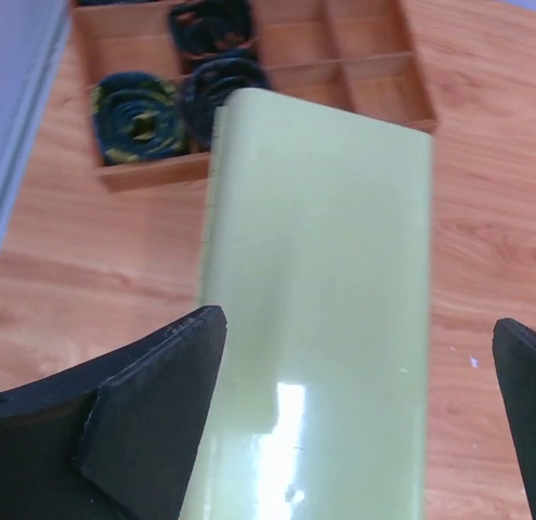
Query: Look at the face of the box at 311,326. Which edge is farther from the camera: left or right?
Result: the right edge
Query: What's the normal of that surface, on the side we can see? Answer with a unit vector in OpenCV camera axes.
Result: x=0.13, y=-0.18, z=-0.97
